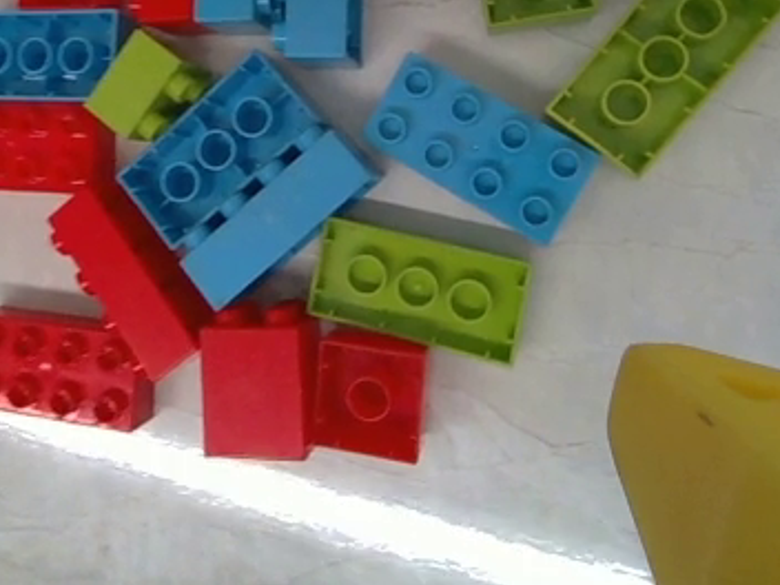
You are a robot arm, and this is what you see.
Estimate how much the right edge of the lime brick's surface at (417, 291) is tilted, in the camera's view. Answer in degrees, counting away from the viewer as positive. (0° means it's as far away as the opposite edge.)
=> -4
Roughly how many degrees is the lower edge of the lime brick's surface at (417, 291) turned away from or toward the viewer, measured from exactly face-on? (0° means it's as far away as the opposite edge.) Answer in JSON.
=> {"direction": "away", "degrees": 7}
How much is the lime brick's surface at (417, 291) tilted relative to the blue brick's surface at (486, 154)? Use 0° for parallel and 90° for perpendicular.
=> 1°
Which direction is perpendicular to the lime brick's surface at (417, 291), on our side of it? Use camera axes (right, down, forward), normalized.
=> (-0.10, 0.12, -0.99)
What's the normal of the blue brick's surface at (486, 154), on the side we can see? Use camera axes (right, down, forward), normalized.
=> (-0.10, 0.11, -0.99)
